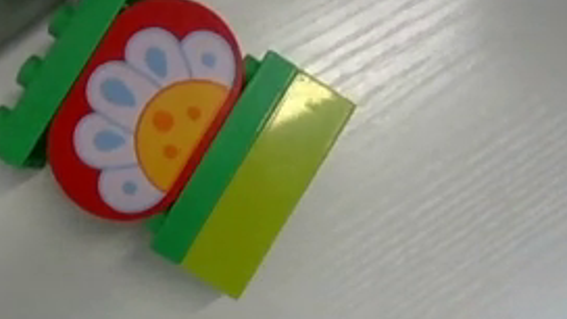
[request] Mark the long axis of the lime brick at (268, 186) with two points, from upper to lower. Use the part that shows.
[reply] (332, 90) and (206, 282)
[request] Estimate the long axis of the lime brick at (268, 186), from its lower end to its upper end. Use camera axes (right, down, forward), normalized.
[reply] (0.55, -0.83, 0.06)
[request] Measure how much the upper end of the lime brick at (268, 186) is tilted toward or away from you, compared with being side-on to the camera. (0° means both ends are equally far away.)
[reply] 1 degree away from me.
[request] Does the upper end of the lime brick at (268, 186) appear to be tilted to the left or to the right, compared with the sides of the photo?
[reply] To the right.
